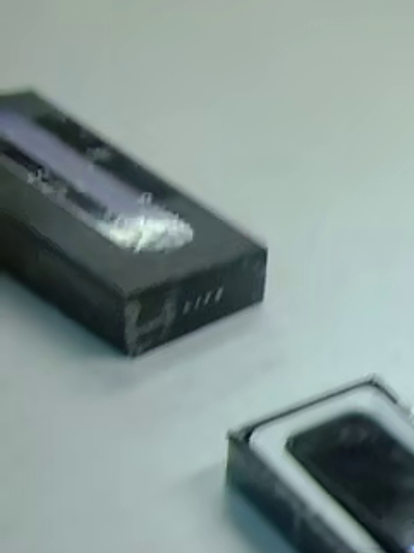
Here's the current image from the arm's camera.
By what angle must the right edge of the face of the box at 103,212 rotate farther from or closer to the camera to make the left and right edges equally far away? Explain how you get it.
Normal (right, down, forward): [0.06, -0.79, -0.60]
Result: 0°

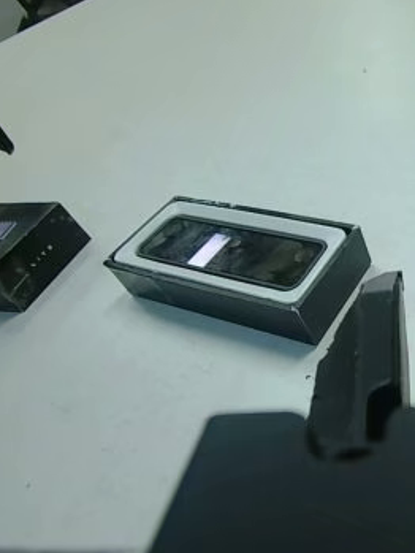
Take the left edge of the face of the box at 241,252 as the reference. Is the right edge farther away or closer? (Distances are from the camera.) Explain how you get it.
Normal (right, down, forward): [-0.46, -0.68, -0.58]
Result: closer

